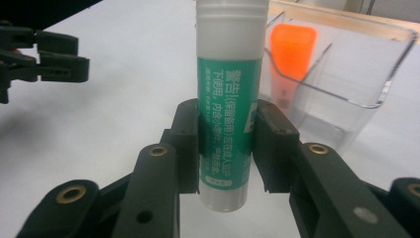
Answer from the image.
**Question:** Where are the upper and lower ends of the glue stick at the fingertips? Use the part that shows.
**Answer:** x=230, y=0 and x=225, y=211

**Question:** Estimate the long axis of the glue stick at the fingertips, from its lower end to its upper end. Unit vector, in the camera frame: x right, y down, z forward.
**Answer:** (0.00, -0.94, -0.33)

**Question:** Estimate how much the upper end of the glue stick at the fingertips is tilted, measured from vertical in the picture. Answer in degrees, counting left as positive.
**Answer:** -2

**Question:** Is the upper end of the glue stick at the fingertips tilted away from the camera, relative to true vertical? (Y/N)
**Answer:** Y

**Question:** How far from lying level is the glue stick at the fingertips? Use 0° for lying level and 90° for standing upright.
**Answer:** 58°

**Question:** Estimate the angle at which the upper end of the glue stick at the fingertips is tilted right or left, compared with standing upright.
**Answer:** 5° right

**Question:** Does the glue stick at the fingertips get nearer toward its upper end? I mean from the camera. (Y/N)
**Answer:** Y

